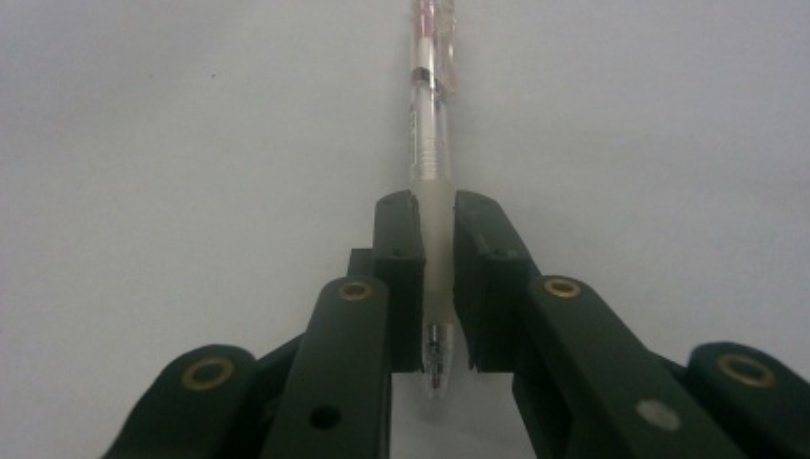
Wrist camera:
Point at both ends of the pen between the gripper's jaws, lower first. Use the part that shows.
(442,396) and (427,0)
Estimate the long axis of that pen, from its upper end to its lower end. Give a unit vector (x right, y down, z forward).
[0.01, 0.93, -0.37]
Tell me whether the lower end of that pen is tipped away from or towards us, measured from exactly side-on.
Towards us
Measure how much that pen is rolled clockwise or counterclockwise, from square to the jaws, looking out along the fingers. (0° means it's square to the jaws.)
1° counterclockwise
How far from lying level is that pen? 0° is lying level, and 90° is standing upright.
4°
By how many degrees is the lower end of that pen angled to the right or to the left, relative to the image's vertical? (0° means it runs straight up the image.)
2° to the right
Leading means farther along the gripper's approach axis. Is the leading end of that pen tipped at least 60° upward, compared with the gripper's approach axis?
No
